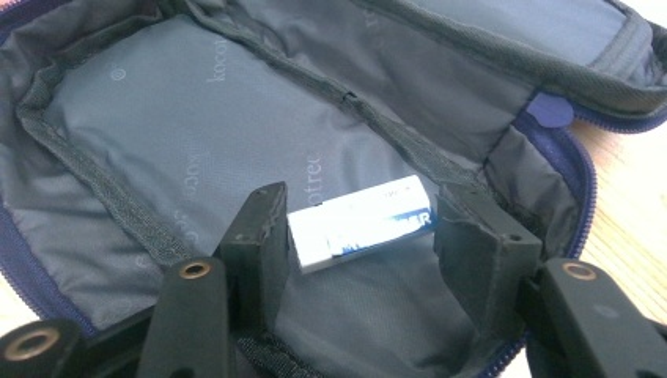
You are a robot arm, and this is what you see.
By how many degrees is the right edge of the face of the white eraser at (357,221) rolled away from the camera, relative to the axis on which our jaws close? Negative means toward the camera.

0

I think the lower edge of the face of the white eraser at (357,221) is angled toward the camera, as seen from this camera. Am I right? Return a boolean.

True

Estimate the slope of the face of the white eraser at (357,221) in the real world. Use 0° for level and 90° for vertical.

2 degrees

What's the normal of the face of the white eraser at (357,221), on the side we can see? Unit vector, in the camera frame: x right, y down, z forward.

(0.00, -0.43, -0.90)

